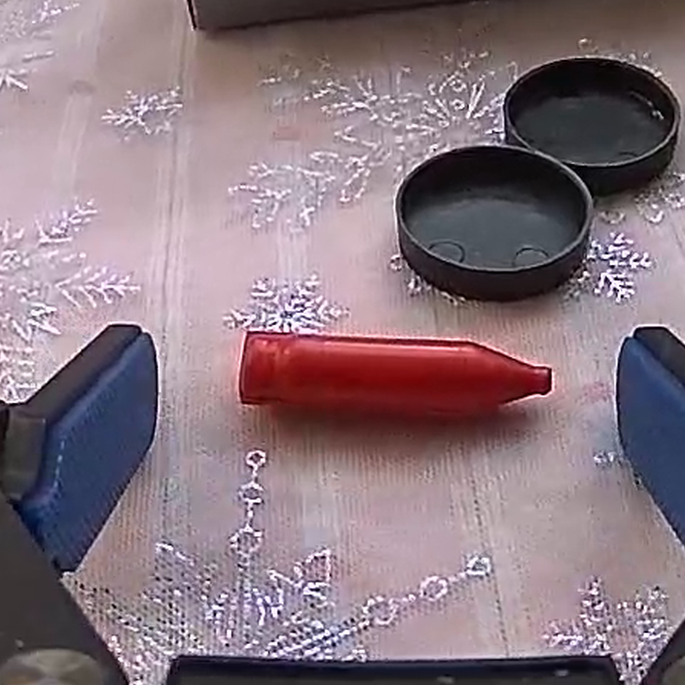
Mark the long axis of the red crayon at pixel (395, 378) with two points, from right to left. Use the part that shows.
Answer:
(551, 383) and (239, 368)
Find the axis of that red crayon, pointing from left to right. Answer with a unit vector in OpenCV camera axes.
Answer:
(0.99, 0.05, -0.09)
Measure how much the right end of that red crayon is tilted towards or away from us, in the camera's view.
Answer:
2 deg towards
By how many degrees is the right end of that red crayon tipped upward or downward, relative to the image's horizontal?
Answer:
3 deg down
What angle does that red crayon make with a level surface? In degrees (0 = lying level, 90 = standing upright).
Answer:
3 deg
